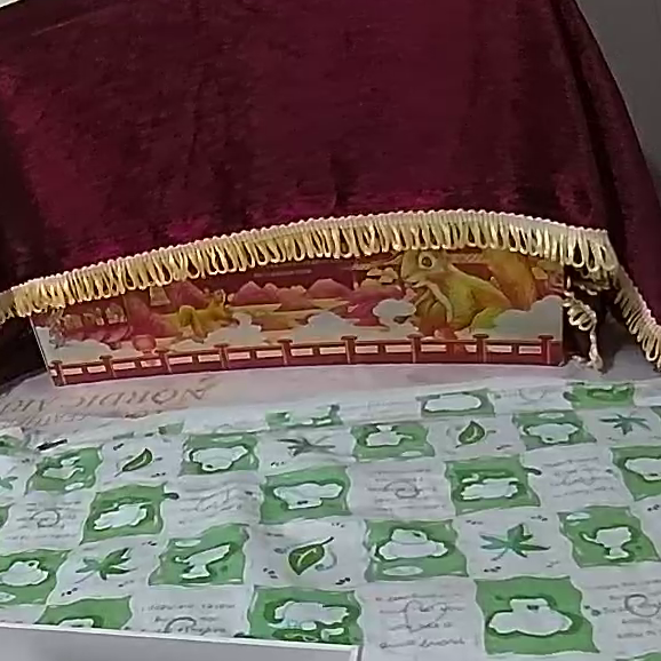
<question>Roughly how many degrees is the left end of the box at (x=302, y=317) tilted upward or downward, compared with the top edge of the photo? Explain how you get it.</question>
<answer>Ends: left (x=37, y=354); right (x=568, y=308)
Result: Down by 5°</answer>
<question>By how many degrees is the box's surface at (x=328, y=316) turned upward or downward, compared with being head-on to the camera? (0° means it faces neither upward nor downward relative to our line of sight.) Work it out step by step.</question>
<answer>Normal (right, down, forward): (-0.10, 0.39, -0.92)
Result: Down by 22°</answer>
